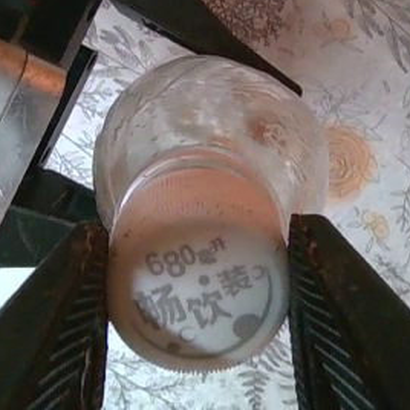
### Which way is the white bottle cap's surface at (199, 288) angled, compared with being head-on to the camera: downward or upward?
Down.

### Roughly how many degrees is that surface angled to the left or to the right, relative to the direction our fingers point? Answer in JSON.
{"direction": "right", "degrees": 2}

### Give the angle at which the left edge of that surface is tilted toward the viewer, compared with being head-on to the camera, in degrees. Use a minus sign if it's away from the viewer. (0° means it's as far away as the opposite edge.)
2

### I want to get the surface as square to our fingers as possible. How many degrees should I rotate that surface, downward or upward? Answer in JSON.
{"turn": "down", "degrees": 29}

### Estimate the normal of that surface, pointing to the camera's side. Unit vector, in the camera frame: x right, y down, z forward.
x=0.05, y=0.22, z=-0.98

